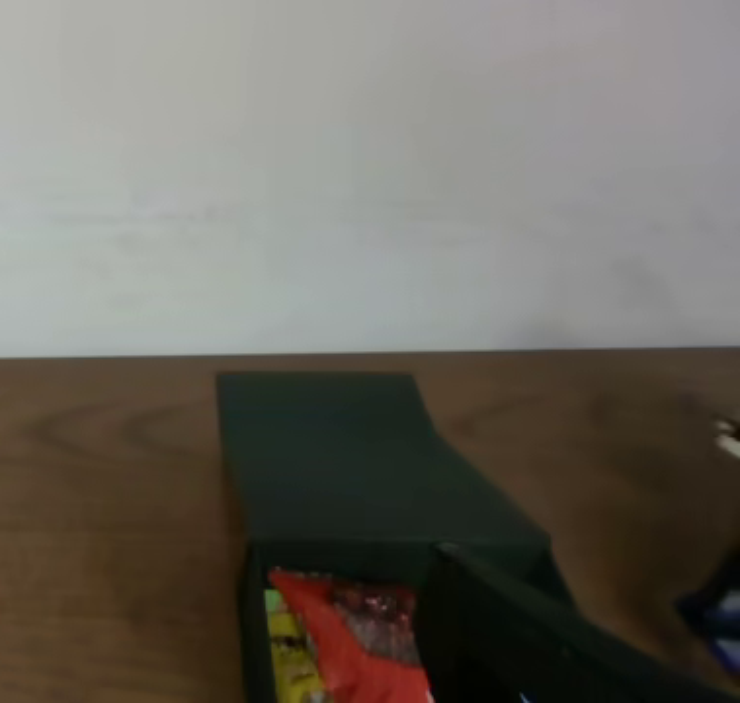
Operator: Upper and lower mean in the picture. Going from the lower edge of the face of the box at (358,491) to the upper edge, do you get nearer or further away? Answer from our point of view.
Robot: Further away.
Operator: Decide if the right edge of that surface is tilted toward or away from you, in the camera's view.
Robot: Away from me.
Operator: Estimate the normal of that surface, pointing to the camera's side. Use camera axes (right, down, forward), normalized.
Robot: (0.08, -0.97, -0.24)
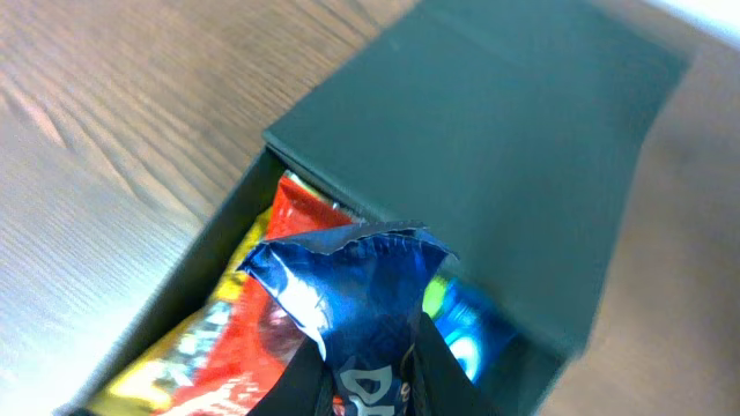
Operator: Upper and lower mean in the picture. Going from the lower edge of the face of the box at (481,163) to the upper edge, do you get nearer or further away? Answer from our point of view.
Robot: Further away.
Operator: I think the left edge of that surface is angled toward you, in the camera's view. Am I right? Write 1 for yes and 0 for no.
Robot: 1
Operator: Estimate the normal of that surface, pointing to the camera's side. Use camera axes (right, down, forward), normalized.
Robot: (0.22, -0.48, -0.85)
